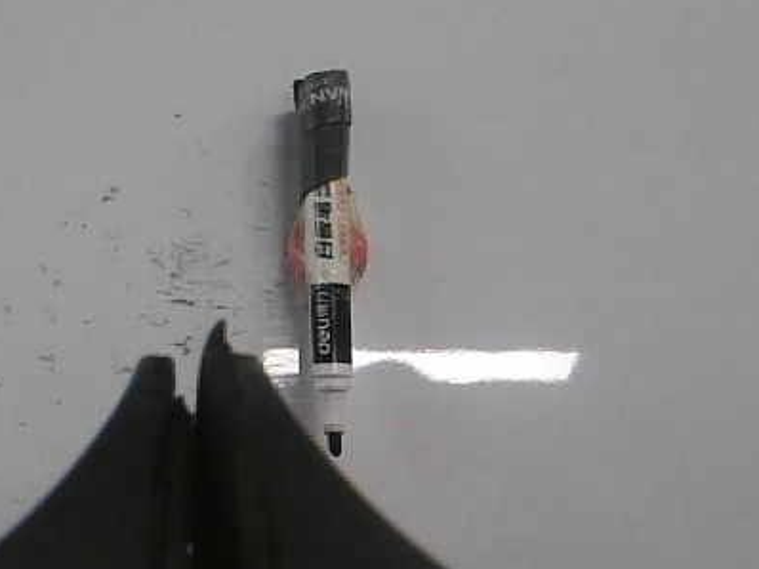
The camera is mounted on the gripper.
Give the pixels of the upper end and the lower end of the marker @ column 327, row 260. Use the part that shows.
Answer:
column 324, row 71 and column 331, row 455
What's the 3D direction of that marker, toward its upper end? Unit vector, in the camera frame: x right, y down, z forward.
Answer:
x=-0.02, y=-0.99, z=0.10
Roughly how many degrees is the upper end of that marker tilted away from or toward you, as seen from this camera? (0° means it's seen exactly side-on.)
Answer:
Away by 8°
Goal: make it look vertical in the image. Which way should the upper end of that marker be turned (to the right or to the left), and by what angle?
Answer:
Turn it right by 1°
